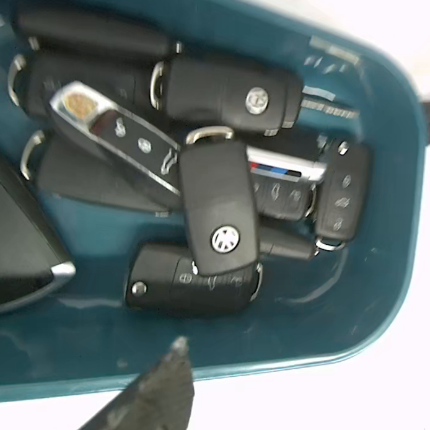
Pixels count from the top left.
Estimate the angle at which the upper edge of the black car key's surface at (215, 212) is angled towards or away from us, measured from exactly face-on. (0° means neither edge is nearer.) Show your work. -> Normal (right, down, forward): [0.07, 0.12, -0.99]
Result: Towards us by 7°.
